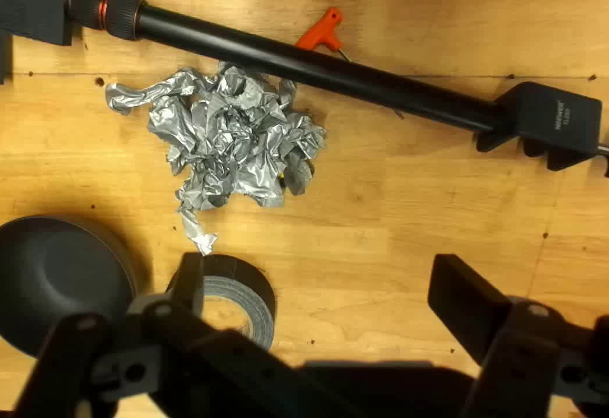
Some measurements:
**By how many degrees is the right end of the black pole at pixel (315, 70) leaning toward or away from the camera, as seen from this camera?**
6 degrees away

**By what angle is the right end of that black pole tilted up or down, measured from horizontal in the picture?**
16 degrees down

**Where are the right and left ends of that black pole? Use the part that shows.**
(505, 124) and (136, 19)

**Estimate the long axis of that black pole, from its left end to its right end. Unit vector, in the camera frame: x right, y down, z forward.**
(0.95, 0.27, 0.16)

